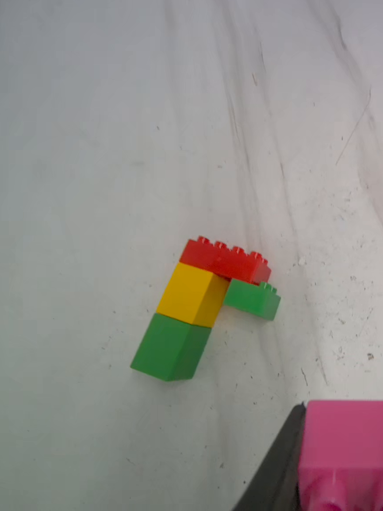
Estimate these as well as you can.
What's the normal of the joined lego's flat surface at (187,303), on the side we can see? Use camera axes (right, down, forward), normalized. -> [-0.47, -0.29, -0.84]
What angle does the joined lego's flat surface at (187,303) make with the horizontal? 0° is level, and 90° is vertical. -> 1°
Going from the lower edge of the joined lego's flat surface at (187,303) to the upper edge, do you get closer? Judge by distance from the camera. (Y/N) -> N
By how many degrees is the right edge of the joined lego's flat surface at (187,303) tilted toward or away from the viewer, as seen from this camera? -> Toward by 29°
